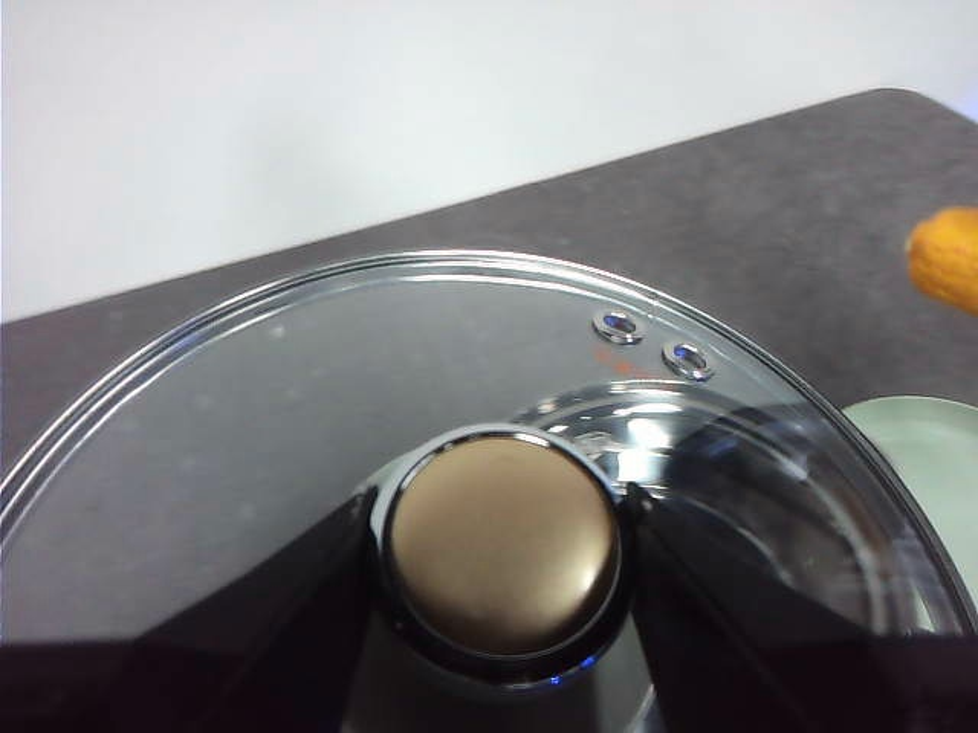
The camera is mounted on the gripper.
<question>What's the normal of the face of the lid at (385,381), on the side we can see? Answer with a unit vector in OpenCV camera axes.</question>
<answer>[0.06, -0.56, -0.82]</answer>
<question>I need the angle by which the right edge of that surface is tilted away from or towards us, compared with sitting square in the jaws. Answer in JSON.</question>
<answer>{"direction": "away", "degrees": 5}</answer>
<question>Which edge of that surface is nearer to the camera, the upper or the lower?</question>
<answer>Lower</answer>
